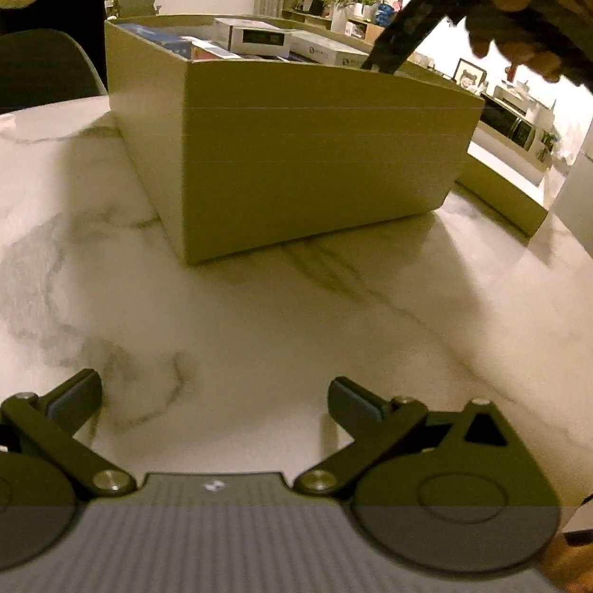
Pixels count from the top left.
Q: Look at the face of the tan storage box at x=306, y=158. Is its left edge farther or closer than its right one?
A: closer
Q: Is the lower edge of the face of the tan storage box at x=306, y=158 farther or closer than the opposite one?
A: farther
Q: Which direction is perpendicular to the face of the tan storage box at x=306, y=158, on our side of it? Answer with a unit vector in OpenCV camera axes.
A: x=0.50, y=0.73, z=-0.47
